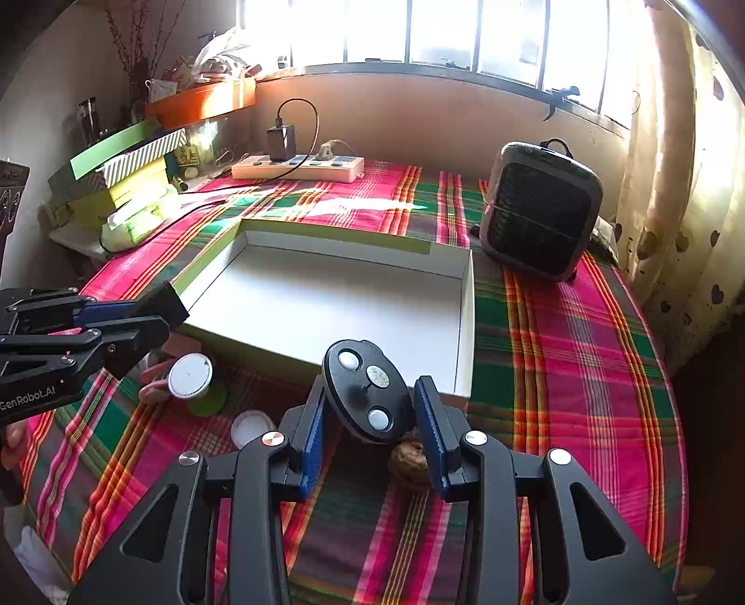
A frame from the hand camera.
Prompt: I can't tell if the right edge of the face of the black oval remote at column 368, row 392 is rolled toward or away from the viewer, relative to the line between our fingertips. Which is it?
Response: away

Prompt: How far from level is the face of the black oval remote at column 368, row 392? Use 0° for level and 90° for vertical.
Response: 28°

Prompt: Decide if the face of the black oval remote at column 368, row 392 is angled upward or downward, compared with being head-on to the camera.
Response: up

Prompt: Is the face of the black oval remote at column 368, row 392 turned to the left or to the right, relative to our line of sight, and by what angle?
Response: right by 32°

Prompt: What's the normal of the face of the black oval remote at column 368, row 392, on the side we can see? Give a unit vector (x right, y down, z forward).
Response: [0.49, -0.62, -0.61]

